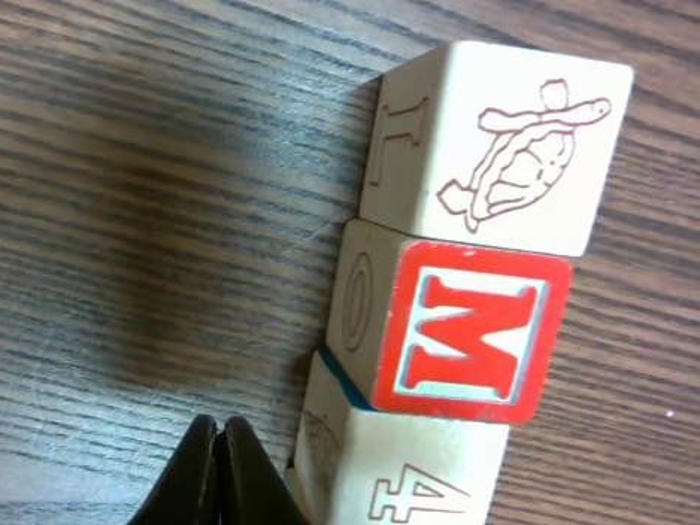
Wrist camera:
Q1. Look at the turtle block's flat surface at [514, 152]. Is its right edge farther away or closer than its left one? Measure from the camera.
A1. Farther away.

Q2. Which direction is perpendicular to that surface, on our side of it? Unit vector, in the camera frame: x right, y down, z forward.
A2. [0.29, 0.18, -0.94]

